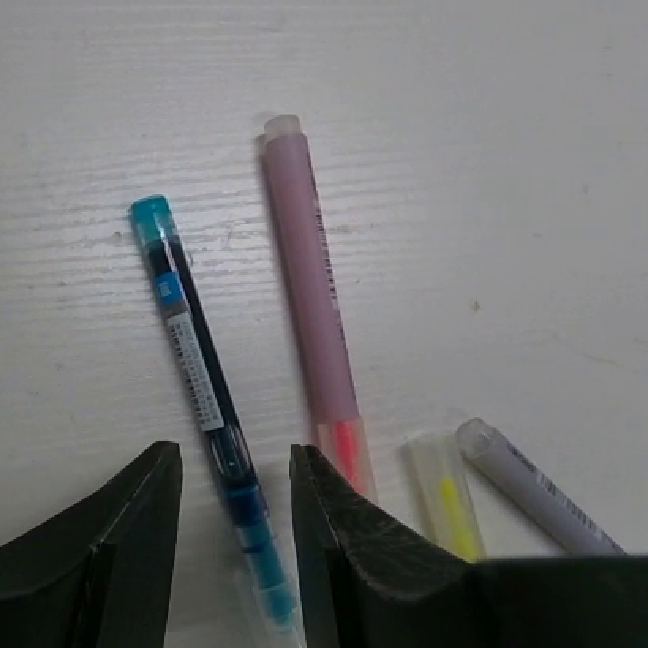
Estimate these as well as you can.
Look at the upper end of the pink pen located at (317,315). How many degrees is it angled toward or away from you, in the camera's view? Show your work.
Ends: upper (279,116); lower (352,503)
Axis, lower to upper (right, down, forward): [-0.19, -0.98, 0.03]
Result: Away from me by 3°.
